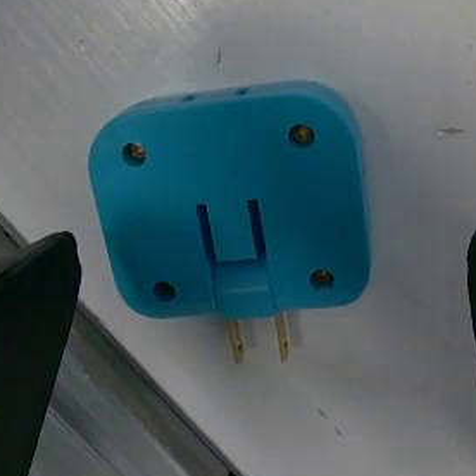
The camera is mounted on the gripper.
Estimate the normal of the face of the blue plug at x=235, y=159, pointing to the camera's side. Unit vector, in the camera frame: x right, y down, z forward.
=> (-0.19, 0.39, -0.90)
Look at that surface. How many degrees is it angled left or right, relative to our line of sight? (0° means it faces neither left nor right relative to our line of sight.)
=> 12 degrees left.
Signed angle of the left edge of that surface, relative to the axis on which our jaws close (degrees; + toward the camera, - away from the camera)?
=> -6
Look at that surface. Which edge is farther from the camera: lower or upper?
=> The lower edge.
